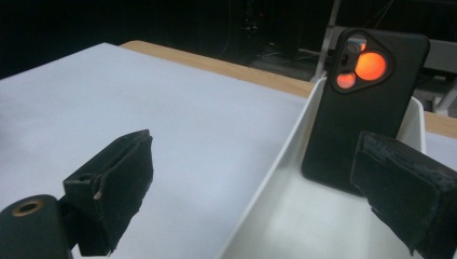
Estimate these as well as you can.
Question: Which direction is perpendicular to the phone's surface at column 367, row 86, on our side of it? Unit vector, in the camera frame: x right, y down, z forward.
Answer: x=-0.38, y=0.27, z=-0.89

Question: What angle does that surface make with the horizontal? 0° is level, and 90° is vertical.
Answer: 69°

